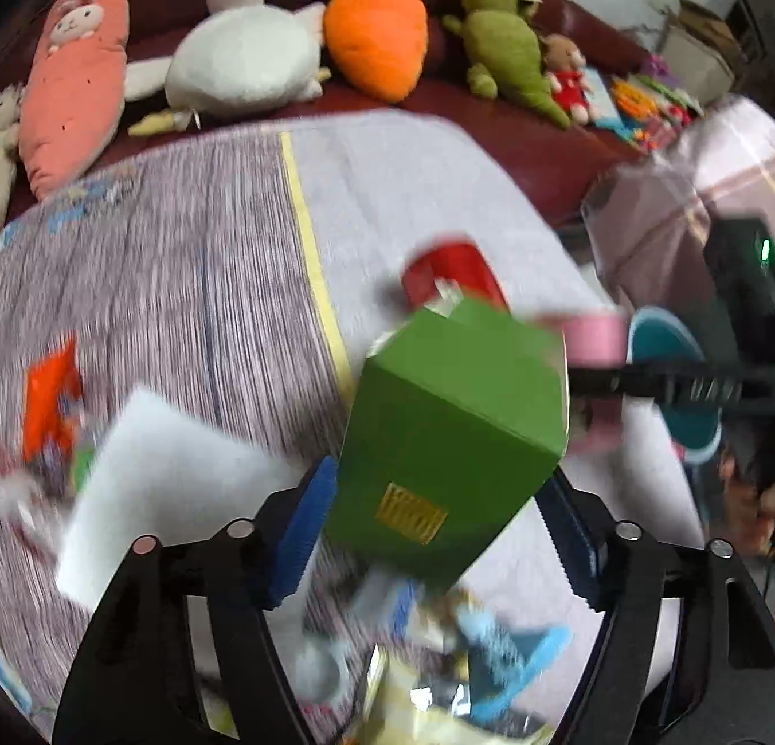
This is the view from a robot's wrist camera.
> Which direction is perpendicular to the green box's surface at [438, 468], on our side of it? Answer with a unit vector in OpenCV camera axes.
x=-0.41, y=0.44, z=-0.80
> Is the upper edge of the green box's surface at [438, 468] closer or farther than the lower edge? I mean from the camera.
Closer
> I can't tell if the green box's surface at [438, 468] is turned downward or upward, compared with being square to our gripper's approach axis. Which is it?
Down
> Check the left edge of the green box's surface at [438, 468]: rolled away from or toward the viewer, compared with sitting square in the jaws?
Away
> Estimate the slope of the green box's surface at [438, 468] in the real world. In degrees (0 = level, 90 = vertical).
61°
